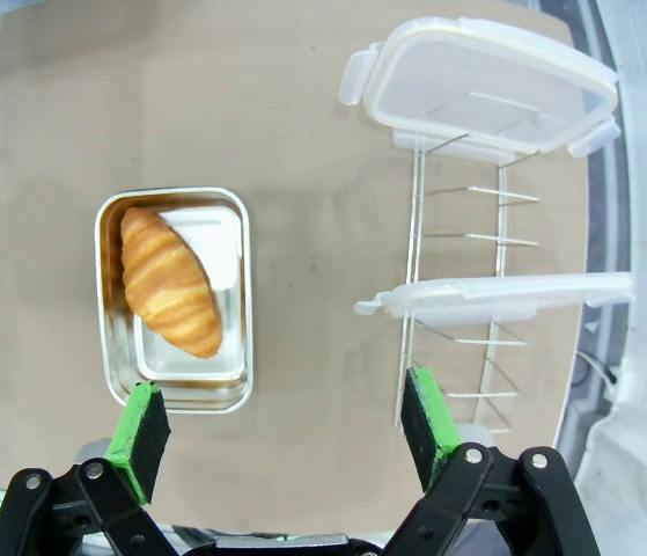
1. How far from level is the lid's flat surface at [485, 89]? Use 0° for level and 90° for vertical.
80°
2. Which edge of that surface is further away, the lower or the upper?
lower
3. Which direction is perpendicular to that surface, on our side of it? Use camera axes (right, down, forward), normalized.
(-0.06, 1.00, -0.07)
